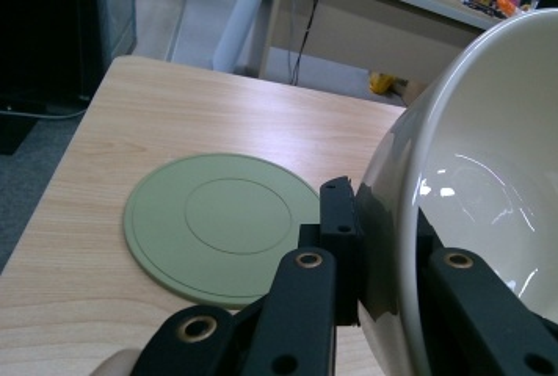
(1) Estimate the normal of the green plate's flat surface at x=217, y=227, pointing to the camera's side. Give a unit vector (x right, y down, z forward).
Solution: (0.22, -0.74, -0.63)
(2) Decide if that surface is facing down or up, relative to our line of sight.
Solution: up
